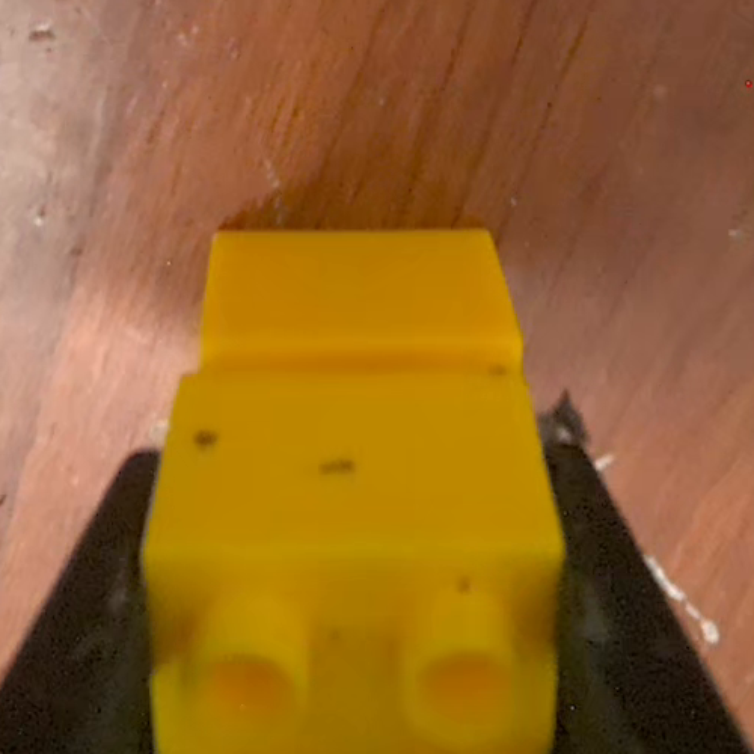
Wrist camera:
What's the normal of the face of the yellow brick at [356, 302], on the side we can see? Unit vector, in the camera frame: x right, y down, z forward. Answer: (0.02, -0.70, -0.71)
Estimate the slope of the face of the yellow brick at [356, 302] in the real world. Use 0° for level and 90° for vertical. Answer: 82°.
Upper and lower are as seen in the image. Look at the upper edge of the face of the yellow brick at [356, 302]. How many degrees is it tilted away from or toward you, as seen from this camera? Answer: 48° away.
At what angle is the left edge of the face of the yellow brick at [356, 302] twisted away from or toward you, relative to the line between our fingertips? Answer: 1° toward.
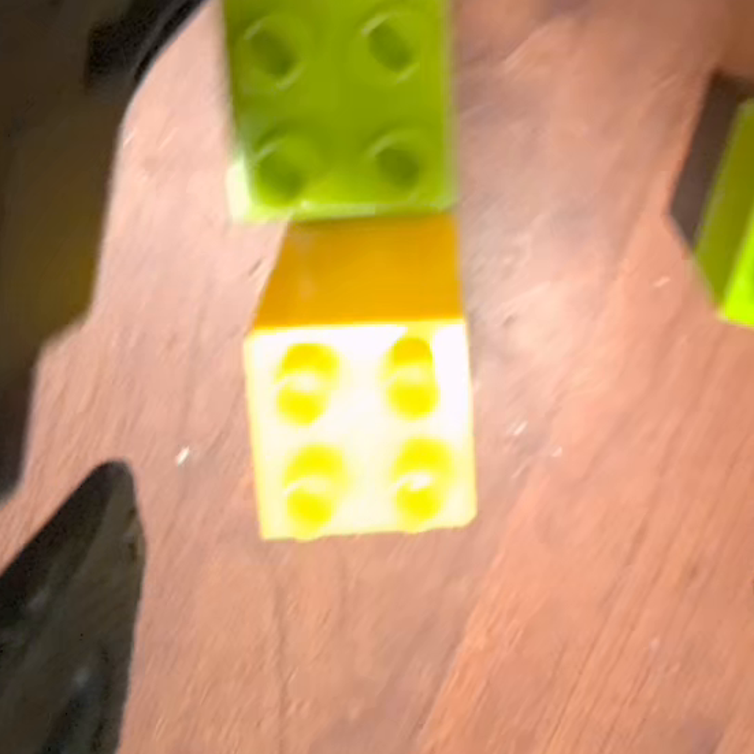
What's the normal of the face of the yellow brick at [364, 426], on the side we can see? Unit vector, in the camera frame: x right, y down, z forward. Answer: (-0.05, 0.52, -0.85)
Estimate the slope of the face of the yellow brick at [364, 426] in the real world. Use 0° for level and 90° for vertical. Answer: 1°.
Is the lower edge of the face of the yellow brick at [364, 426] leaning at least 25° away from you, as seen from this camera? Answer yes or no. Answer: Yes.
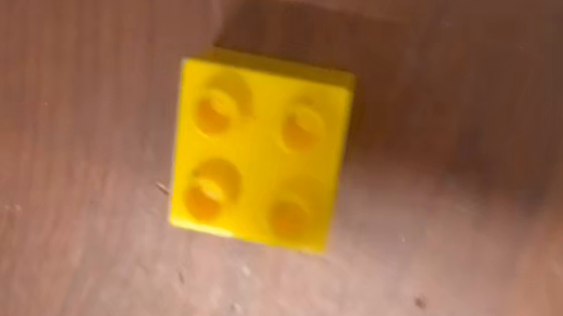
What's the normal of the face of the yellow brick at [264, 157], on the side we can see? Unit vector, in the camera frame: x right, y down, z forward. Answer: (-0.18, 0.14, -0.97)
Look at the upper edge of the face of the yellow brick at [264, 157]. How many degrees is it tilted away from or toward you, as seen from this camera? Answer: 8° toward.
